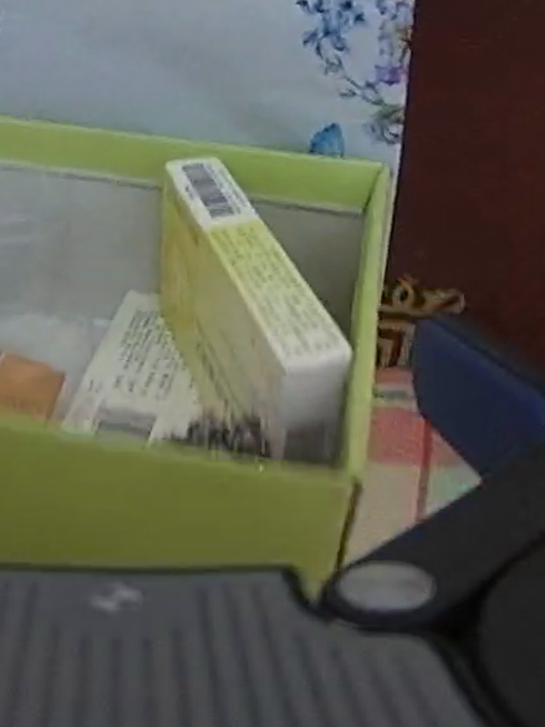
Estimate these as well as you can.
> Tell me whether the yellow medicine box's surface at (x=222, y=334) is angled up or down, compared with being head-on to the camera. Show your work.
Normal (right, down, forward): [-0.93, 0.16, -0.33]
Result: Down
